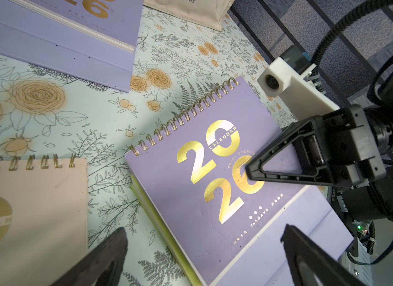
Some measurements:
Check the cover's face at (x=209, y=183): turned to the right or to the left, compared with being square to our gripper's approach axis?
Right
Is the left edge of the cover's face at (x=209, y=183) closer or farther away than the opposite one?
Closer
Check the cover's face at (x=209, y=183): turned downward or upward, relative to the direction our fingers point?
Up
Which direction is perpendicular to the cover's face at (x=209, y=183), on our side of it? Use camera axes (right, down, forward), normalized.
(0.15, -0.18, -0.97)
